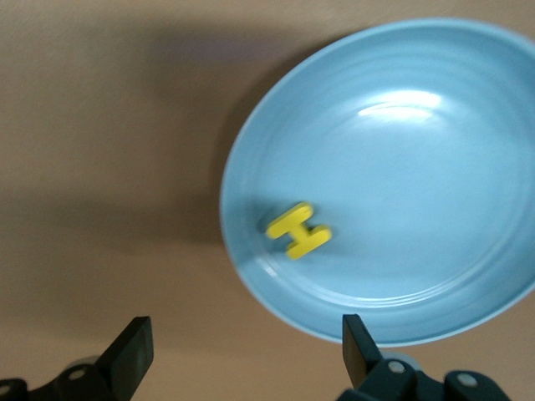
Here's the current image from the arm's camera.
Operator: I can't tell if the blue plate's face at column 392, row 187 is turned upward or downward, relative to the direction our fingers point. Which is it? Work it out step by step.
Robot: Normal (right, down, forward): (-0.06, 0.41, -0.91)
Fingers: (0.00, -0.11, 0.99)
Result: down
